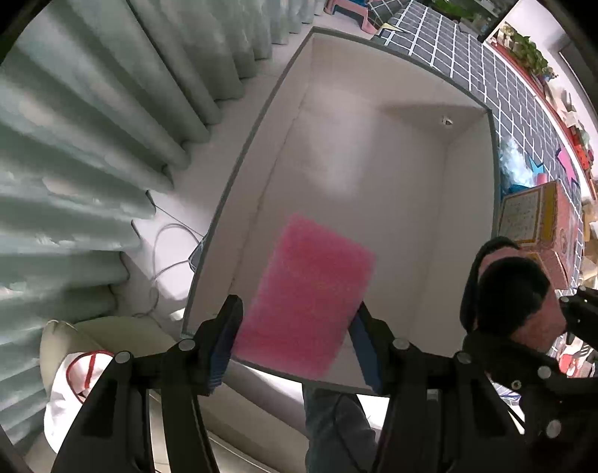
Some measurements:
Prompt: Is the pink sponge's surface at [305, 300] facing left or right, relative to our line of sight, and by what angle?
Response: 5° right

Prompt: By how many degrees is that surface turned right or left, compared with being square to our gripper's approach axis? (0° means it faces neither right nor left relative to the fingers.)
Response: 1° right

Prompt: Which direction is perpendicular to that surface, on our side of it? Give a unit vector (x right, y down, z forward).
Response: x=0.05, y=-0.18, z=-0.98

